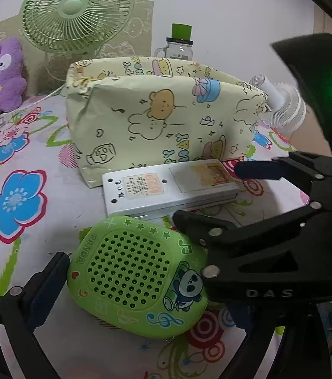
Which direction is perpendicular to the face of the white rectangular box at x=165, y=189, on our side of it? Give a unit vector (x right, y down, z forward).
x=0.15, y=-0.62, z=-0.77
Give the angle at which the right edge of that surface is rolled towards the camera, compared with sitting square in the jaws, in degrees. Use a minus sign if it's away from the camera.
-1
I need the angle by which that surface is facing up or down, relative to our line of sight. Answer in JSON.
{"direction": "up", "degrees": 39}
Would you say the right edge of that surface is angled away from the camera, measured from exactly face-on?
yes
